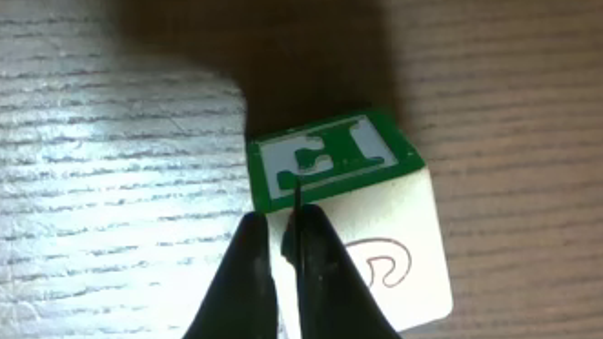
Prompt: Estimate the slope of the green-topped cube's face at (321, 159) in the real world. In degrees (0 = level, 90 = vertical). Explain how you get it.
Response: Normal (right, down, forward): (-0.17, -0.83, -0.53)
Up: (0.17, 0.45, -0.88)
Result: 86°

